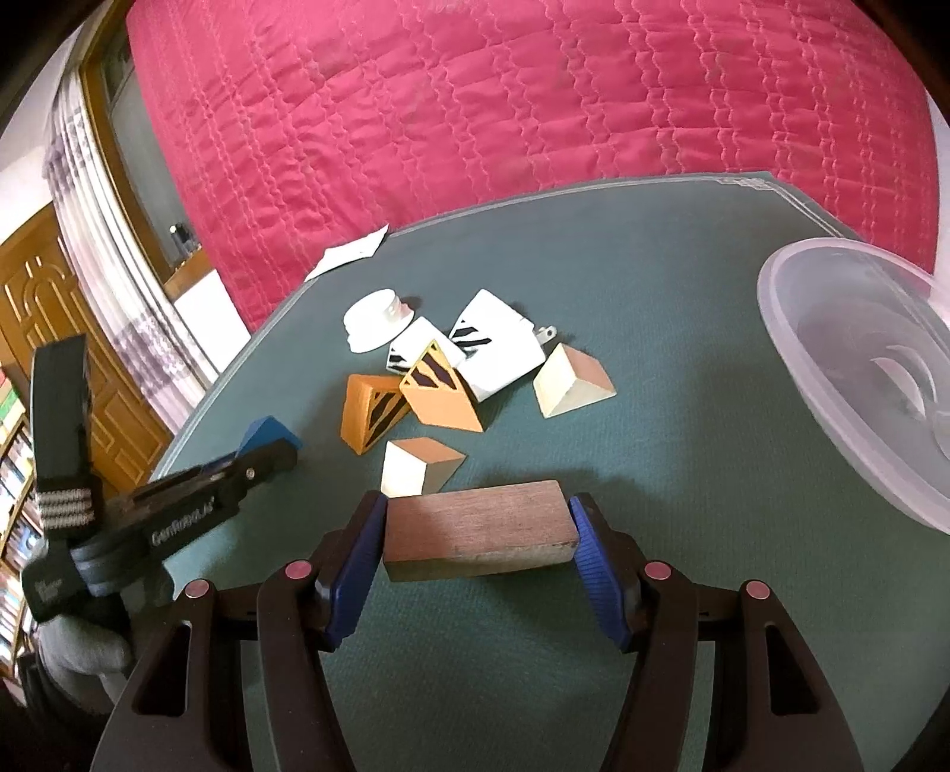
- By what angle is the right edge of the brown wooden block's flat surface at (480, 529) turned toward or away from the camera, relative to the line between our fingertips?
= toward the camera by 2 degrees
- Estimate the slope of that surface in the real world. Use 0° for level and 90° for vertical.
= 19 degrees
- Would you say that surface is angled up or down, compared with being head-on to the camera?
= up
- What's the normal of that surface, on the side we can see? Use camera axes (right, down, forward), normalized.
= x=-0.03, y=-0.83, z=-0.56
